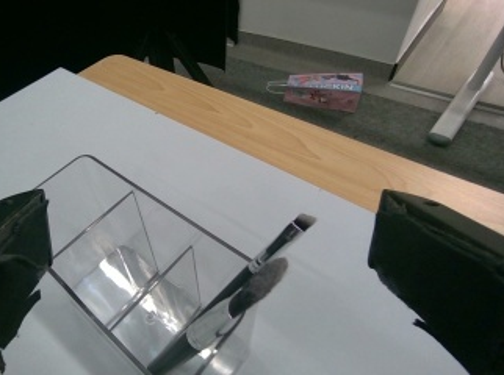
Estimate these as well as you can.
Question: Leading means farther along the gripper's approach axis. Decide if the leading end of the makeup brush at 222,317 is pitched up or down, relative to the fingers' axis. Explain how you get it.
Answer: Ends: left 151,374; right 288,263
Axis, right to left (right, down, forward): x=-0.49, y=0.63, z=0.61
Fingers: x=-0.21, y=-0.30, z=0.93
Result: down

